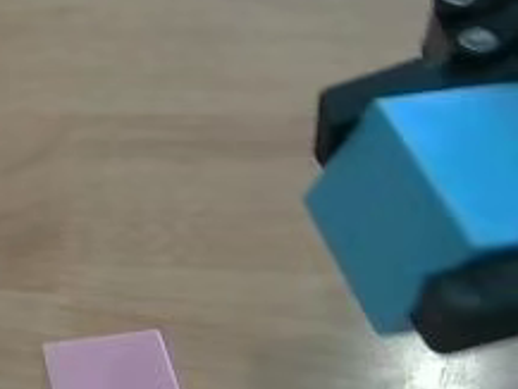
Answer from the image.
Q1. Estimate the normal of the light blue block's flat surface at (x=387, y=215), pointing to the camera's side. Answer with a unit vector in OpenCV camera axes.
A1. [-0.86, 0.13, -0.49]

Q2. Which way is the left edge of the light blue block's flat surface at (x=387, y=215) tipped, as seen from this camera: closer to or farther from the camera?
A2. farther

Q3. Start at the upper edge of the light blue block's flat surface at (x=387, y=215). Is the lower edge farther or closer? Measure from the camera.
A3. farther

